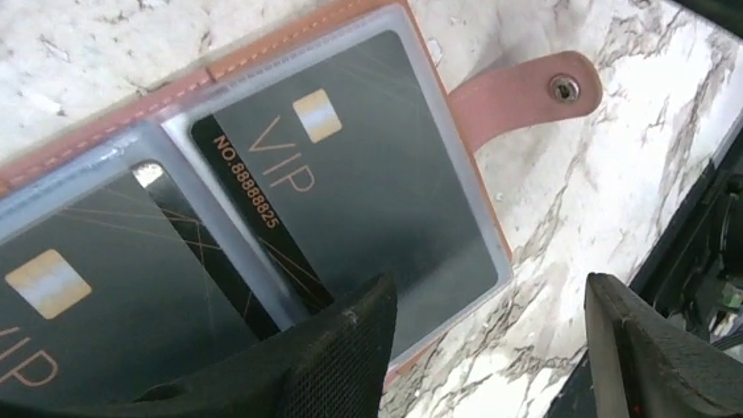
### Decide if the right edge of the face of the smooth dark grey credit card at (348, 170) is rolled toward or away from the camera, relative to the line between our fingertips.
away from the camera

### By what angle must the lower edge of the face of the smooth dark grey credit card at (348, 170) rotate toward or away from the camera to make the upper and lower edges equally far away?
turn it toward the camera by 8°

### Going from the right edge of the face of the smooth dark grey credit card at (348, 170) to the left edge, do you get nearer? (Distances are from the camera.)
yes

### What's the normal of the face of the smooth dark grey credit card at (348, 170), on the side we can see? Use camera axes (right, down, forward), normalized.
(0.38, 0.19, -0.91)

